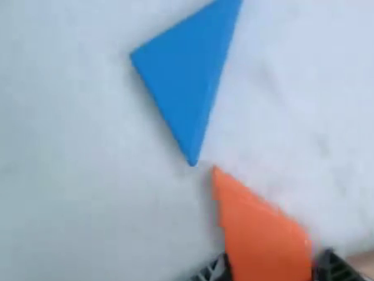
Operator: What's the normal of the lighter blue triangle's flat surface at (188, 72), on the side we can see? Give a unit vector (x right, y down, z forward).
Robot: (-0.14, 0.10, -0.98)
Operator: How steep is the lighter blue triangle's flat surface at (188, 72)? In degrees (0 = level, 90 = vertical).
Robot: 1°
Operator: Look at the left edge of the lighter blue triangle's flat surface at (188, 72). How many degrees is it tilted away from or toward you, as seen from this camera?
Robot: away by 8°
